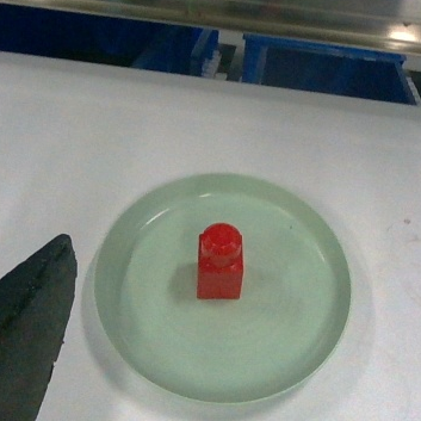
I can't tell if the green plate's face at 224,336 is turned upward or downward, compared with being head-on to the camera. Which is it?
up
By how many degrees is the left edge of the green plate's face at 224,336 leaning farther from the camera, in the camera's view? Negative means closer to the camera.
-3
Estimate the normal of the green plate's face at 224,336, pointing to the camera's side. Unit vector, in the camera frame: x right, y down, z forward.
x=0.03, y=-0.62, z=-0.78
